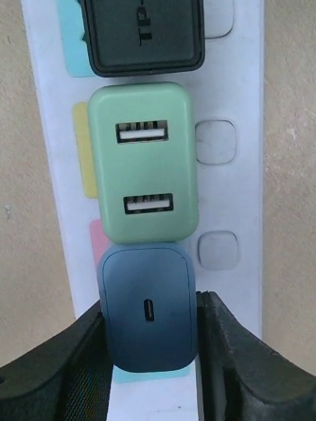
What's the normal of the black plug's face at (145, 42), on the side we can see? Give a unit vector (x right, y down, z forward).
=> [0.01, 0.35, -0.94]
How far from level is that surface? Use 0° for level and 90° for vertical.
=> 3 degrees
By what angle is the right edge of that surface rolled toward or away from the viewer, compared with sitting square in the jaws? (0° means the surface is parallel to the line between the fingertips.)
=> 3 degrees away
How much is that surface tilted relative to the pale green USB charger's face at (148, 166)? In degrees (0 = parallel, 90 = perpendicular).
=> 4 degrees
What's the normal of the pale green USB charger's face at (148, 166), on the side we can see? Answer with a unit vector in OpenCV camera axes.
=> [0.00, 0.28, -0.96]
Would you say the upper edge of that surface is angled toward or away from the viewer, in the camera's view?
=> toward
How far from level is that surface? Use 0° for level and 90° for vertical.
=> 2 degrees
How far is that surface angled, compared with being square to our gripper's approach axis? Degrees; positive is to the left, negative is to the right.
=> -3
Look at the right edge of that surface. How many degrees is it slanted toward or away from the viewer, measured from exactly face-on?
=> 2 degrees toward
